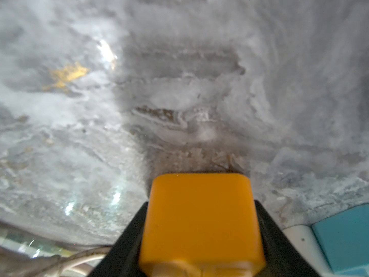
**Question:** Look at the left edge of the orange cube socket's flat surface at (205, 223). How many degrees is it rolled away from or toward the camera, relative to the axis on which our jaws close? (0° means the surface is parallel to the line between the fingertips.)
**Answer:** toward the camera by 2 degrees

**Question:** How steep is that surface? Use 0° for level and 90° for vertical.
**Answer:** 75 degrees

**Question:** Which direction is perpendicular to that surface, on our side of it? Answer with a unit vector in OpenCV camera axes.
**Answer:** x=-0.05, y=-0.46, z=-0.88

